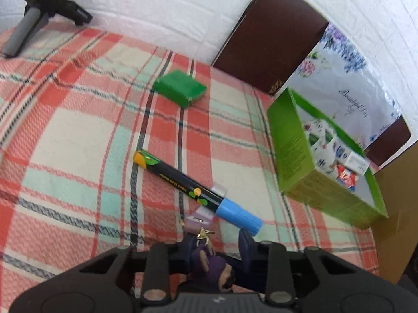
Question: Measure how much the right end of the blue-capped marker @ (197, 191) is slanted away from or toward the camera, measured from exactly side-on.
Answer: toward the camera by 11°

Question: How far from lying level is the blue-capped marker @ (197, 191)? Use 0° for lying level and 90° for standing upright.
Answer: 14°

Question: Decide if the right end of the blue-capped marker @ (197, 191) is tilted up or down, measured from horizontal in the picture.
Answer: down

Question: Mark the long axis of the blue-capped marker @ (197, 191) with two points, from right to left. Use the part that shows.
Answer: (260, 229) and (135, 152)

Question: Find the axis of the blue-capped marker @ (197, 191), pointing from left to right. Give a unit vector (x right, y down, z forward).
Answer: x=0.85, y=0.49, z=-0.20

